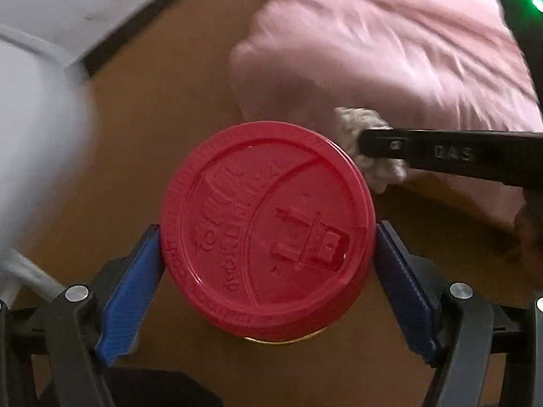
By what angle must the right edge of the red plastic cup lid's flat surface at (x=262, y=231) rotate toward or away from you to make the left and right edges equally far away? turn it 4° away from me
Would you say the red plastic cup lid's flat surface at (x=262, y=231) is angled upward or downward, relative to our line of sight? up
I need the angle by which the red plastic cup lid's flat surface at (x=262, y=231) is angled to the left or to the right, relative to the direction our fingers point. 5° left
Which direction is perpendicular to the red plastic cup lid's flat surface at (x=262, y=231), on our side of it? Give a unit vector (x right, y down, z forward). x=-0.04, y=-0.23, z=-0.97
